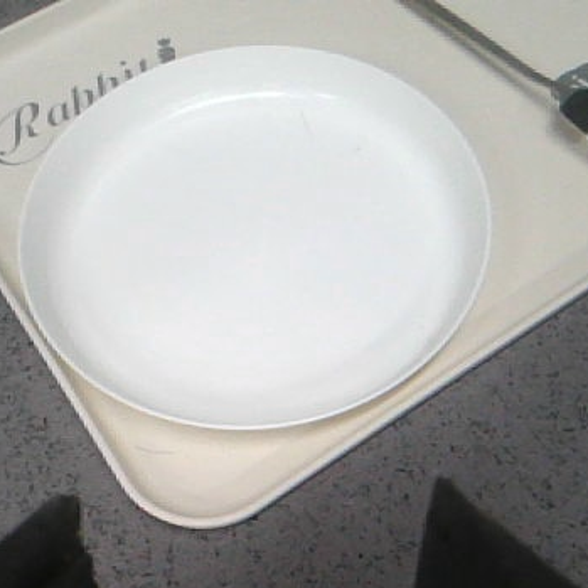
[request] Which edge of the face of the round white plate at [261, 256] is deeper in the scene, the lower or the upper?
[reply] The upper edge
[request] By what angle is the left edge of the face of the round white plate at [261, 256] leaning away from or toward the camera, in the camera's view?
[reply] Away from the camera by 5 degrees
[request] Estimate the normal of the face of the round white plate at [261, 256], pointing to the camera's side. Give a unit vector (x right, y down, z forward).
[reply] [-0.04, -0.54, -0.84]
